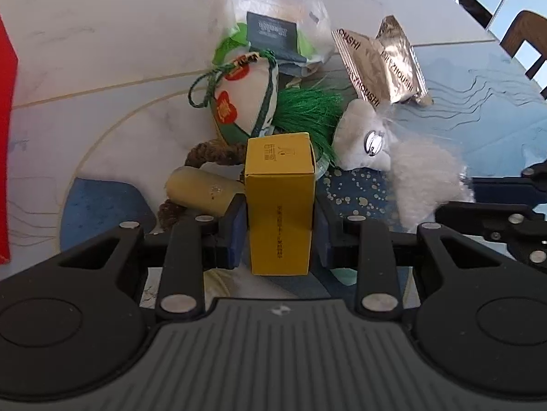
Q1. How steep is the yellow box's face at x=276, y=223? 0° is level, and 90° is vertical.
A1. 64°

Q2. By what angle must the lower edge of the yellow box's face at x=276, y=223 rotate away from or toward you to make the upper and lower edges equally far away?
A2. Turn it 42° toward me

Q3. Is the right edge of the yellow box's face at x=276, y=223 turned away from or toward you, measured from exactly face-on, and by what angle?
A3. 3° toward me

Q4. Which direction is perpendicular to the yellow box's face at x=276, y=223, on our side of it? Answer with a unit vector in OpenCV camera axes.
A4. [-0.05, 0.63, -0.78]

